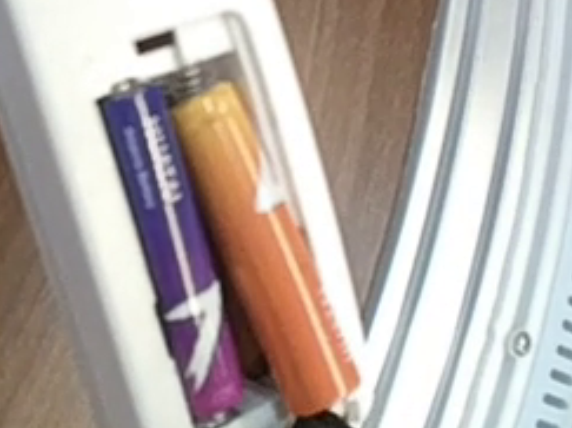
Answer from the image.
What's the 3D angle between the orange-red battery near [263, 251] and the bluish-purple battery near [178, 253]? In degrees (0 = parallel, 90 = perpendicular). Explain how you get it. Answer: Ends: upper [194, 95]; lower [327, 410]
Axis, lower to upper (right, down, forward): (-0.39, -0.90, -0.21)
Other ends: upper [126, 85]; lower [226, 422]
Other axis, lower to upper: (-0.27, -0.93, -0.25)
Result: 8°
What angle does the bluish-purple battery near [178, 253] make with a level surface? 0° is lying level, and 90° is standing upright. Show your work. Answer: Ends: upper [126, 85]; lower [226, 422]
Axis, lower to upper (right, down, forward): (-0.27, -0.93, -0.25)
Up: (0.47, -0.08, -0.88)
Result: 10°
